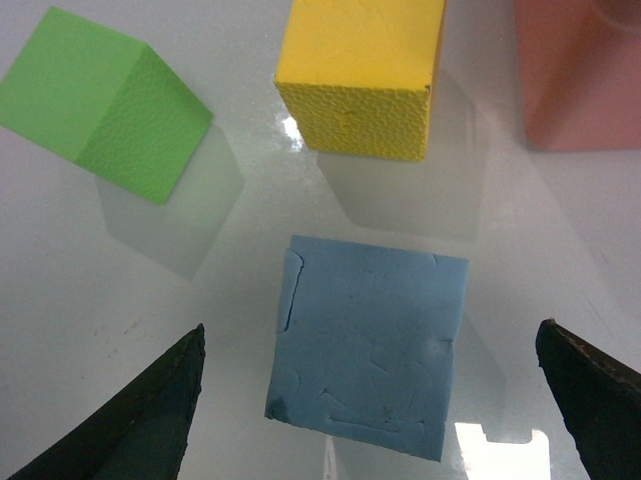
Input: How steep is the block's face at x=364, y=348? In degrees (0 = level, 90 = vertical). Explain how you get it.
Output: Normal (right, down, forward): [-0.19, -0.26, -0.95]
Up: [-0.21, -0.21, -0.96]
Result: 3°
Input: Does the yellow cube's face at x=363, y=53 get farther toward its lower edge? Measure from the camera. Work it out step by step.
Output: Normal (right, down, forward): [-0.20, -0.21, -0.96]
Result: no
